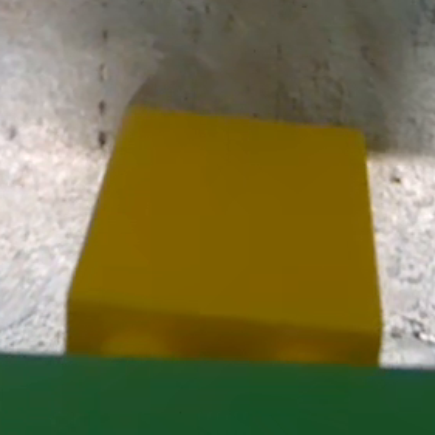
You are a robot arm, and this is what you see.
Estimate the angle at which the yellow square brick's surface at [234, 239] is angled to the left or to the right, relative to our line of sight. Right by 8 degrees
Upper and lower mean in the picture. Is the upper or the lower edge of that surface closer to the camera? Lower
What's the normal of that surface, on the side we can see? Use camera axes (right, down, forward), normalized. x=0.07, y=-0.84, z=-0.54
